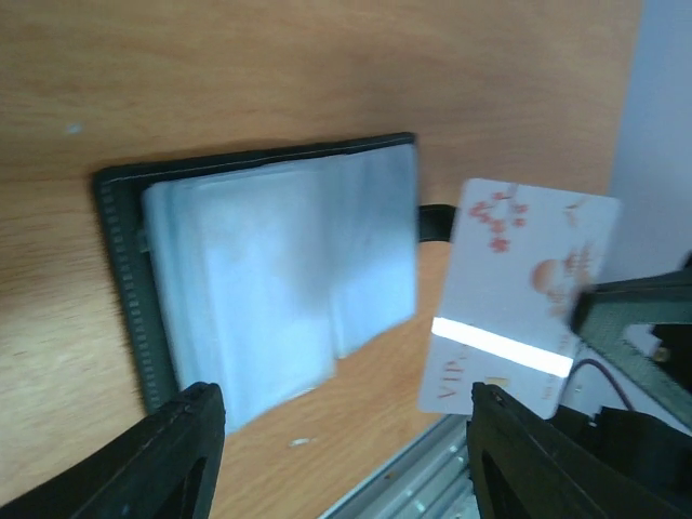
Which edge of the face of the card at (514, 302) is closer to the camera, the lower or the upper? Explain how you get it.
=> Normal (right, down, forward): (0.01, 0.30, -0.95)
Result: upper
